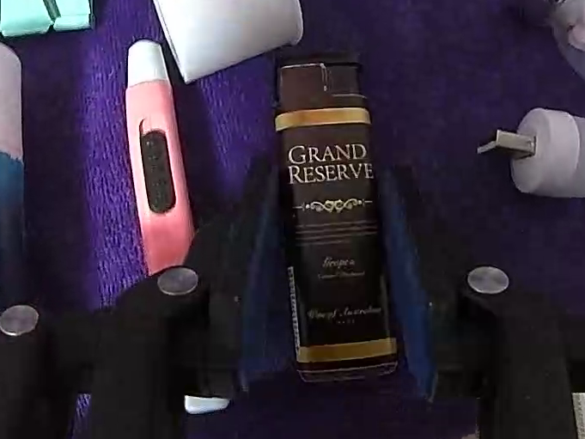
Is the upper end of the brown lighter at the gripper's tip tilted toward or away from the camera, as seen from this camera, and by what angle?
away by 8°
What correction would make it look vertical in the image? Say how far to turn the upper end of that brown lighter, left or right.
turn it right by 5°
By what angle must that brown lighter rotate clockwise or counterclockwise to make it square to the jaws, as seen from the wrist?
turn it clockwise by 6°
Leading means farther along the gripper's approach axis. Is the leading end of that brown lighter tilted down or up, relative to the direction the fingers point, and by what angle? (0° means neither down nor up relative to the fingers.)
up by 49°
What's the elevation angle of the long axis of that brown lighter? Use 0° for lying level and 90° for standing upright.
2°
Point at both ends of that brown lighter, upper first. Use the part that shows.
<317, 56> and <345, 379>
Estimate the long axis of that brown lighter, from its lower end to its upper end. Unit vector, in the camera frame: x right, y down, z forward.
(-0.06, -0.99, 0.13)
